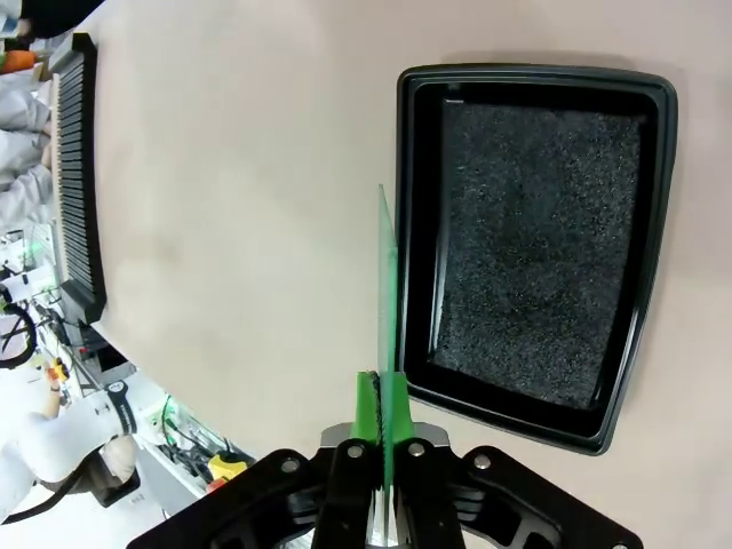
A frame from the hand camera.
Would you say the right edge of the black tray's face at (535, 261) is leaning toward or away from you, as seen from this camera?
Toward
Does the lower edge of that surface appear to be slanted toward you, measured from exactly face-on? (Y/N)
N
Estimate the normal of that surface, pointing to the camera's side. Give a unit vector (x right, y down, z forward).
x=-0.59, y=0.22, z=-0.78
